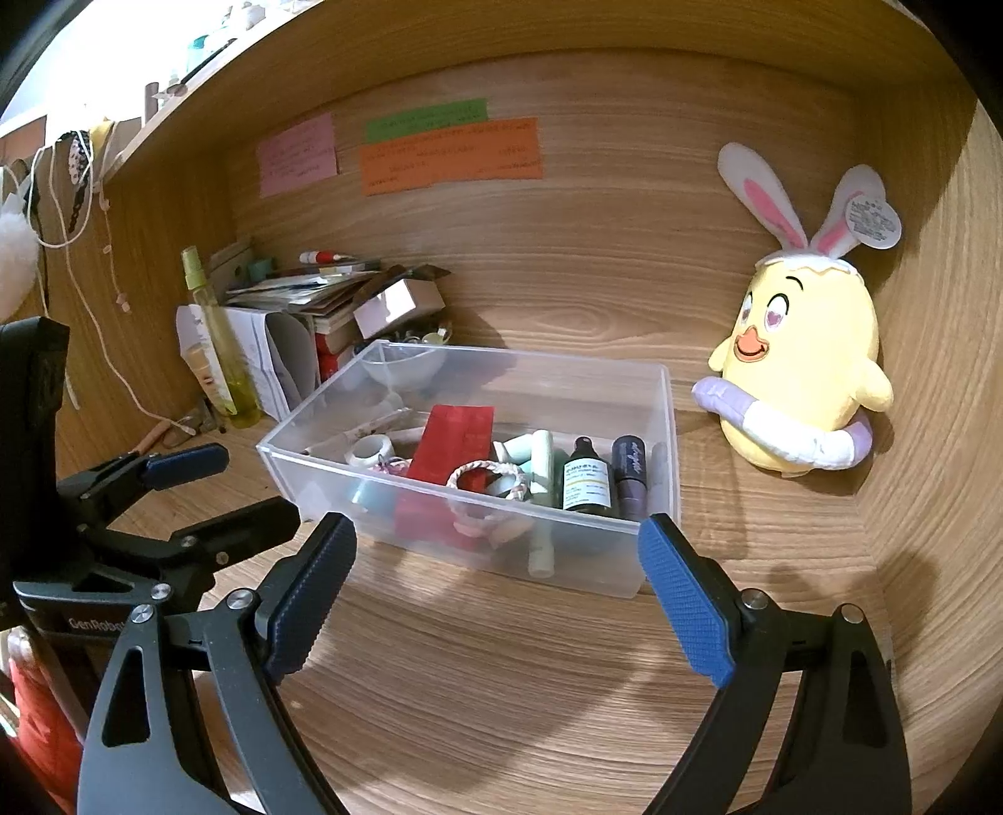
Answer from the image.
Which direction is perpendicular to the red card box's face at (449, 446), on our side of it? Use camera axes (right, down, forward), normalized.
x=0.02, y=-0.85, z=-0.52

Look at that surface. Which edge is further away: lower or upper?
upper

